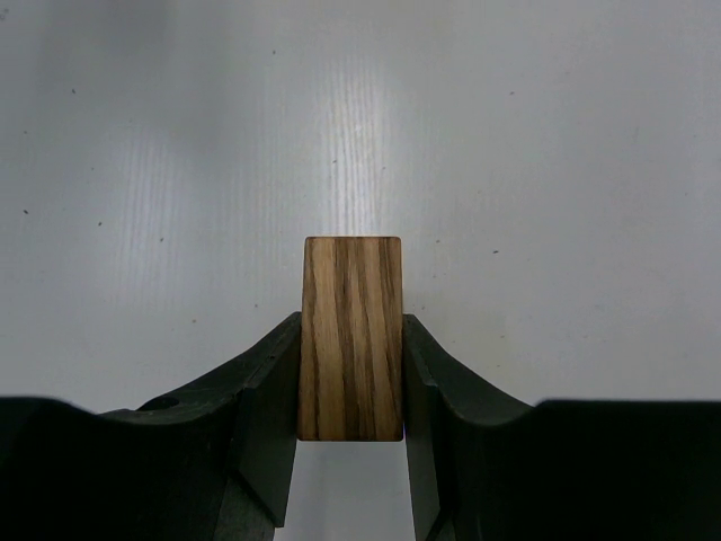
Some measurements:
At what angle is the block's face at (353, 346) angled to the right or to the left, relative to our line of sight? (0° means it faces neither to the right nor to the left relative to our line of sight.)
0 degrees
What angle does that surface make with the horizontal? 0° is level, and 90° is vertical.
7 degrees
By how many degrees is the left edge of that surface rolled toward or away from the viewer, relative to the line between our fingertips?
2 degrees toward the viewer
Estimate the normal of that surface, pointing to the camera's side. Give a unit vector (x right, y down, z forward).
x=0.01, y=-0.23, z=-0.97
